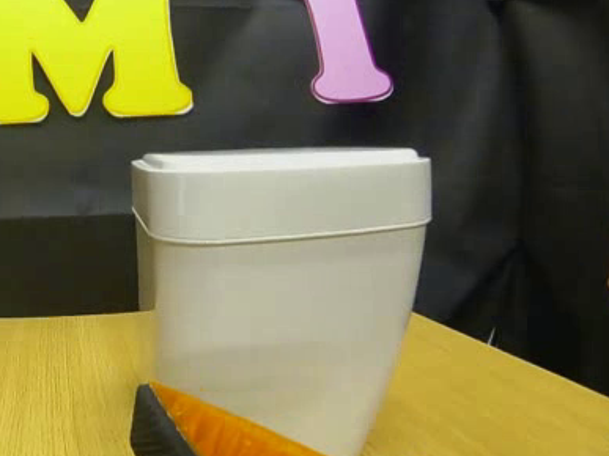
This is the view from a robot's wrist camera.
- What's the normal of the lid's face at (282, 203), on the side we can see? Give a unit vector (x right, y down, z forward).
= [0.33, 0.23, -0.92]
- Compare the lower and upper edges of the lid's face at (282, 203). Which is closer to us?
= upper
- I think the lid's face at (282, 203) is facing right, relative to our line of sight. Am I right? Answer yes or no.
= yes
